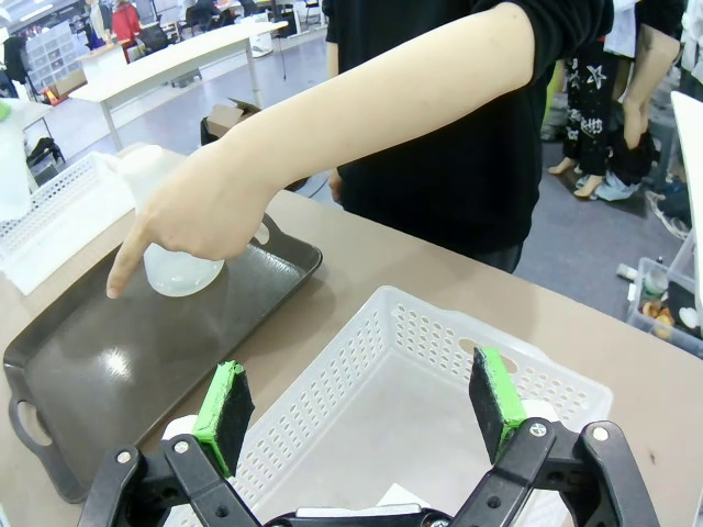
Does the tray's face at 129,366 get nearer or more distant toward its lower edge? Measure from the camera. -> nearer
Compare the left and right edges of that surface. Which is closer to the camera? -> right
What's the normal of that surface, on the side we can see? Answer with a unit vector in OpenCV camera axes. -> x=-0.10, y=-0.71, z=-0.70
